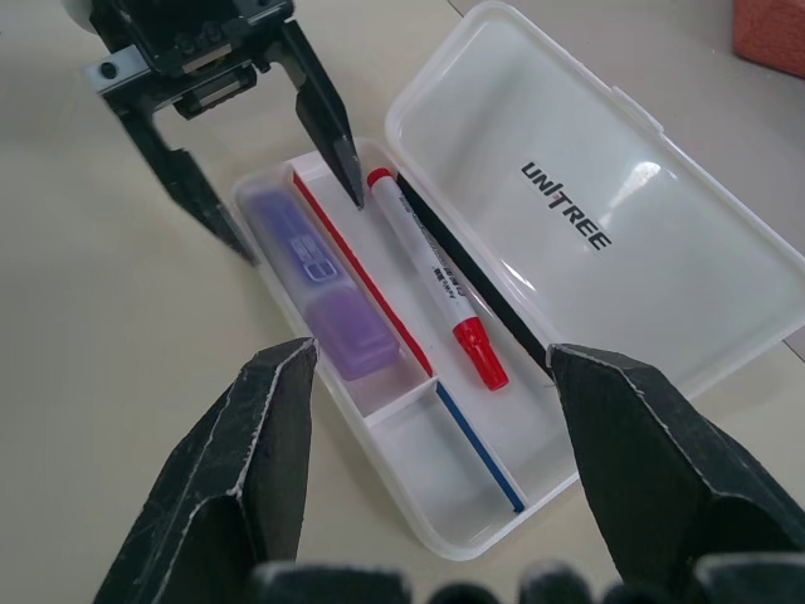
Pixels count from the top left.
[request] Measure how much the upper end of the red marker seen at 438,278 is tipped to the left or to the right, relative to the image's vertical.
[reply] 31 degrees left
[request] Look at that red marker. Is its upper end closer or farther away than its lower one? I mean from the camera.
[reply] Farther away
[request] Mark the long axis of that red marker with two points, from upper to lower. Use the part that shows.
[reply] 374,170 and 502,386
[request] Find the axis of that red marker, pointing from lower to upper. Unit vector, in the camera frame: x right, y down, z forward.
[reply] [-0.43, -0.80, 0.41]
